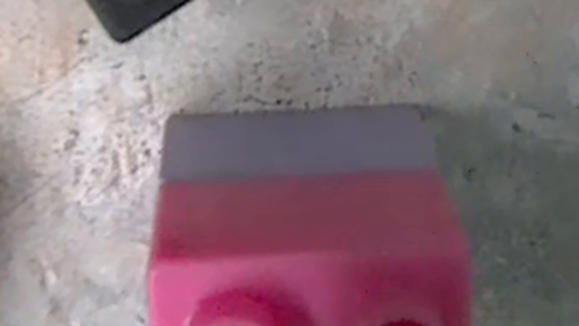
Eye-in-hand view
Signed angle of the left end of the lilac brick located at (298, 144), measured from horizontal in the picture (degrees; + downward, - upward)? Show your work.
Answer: Ends: left (159, 150); right (436, 139)
Result: 2
